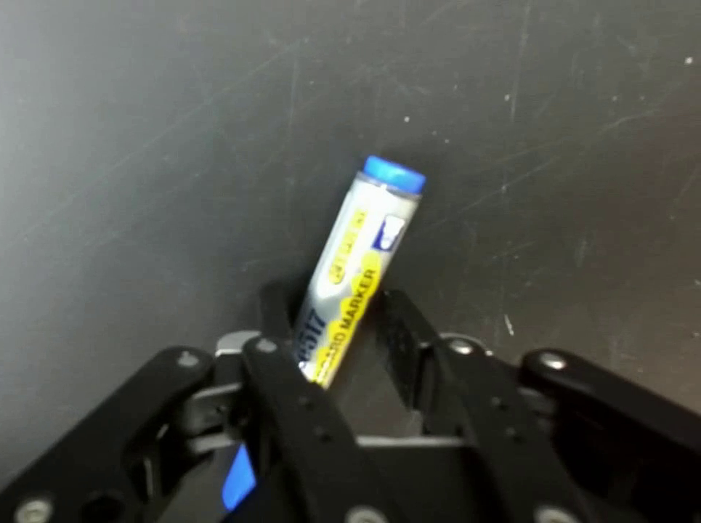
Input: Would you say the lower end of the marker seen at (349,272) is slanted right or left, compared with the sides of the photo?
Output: Left.
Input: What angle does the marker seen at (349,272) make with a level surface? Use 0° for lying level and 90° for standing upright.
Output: 3°.
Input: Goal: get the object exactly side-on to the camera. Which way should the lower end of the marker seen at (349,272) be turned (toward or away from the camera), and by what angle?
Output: Turn it 12° toward the camera.
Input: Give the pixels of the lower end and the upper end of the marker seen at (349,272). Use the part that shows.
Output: (302,377) and (397,164)
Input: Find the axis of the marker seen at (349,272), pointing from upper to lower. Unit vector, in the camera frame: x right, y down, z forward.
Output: (-0.39, 0.90, 0.18)
